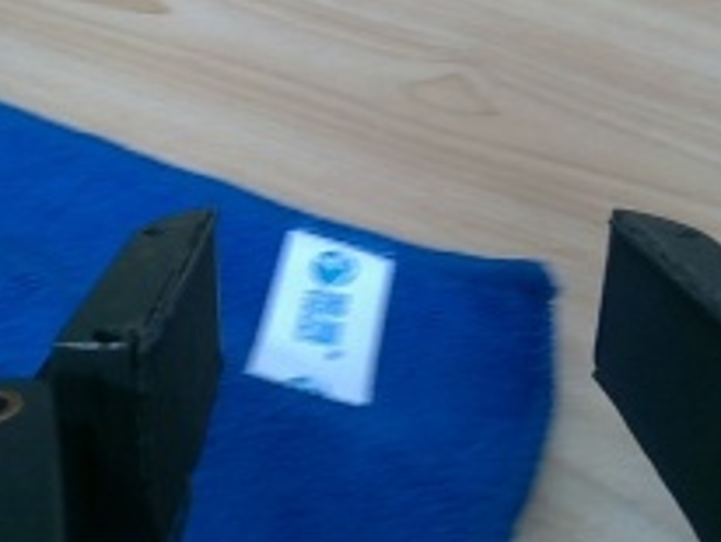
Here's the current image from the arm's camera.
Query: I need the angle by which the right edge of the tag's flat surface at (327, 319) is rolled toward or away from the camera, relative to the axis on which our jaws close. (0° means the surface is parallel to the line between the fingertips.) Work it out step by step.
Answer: Normal (right, down, forward): x=0.02, y=-0.46, z=-0.89
Line between the fingertips: x=1.00, y=0.00, z=0.03
Result: toward by 1°
